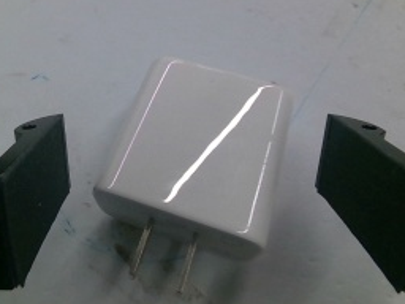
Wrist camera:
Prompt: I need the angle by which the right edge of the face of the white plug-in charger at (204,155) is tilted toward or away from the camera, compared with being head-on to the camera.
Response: 7 degrees away

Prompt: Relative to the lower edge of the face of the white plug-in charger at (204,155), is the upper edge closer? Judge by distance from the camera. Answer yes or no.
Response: no

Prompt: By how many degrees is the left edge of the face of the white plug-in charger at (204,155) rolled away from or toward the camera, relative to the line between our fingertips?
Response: 0 degrees

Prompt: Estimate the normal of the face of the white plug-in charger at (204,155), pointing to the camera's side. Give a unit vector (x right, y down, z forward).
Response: [0.10, -0.44, -0.89]

